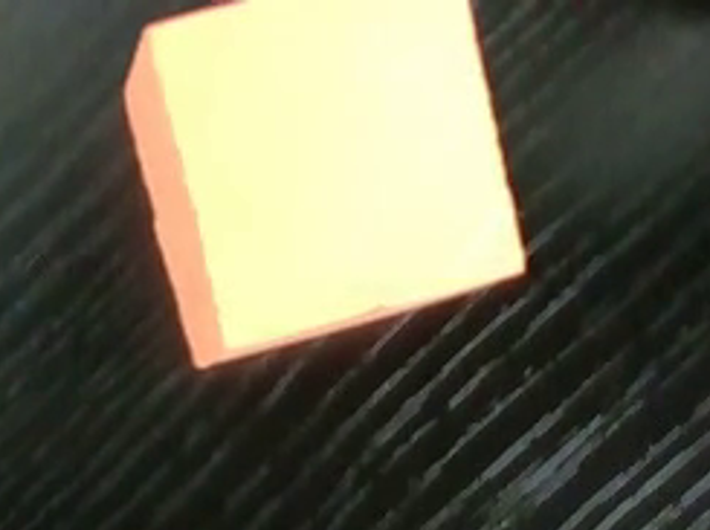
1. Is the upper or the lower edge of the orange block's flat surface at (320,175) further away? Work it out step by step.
Normal (right, down, forward): x=0.18, y=-0.13, z=-0.97
Result: upper
